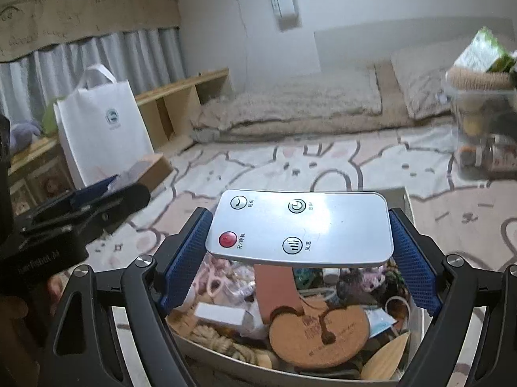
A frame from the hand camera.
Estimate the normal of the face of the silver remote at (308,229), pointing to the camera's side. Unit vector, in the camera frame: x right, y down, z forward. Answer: x=-0.24, y=-0.62, z=-0.75
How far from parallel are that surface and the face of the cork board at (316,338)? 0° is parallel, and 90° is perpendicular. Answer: 29°
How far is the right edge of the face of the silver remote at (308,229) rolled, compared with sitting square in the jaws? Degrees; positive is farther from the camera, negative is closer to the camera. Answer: -7
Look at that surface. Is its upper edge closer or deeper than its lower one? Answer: deeper
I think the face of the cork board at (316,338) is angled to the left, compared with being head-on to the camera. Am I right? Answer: yes
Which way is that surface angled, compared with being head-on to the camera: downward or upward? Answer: up
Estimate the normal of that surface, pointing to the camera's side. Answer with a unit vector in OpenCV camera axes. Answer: x=-0.23, y=-0.91, z=-0.34
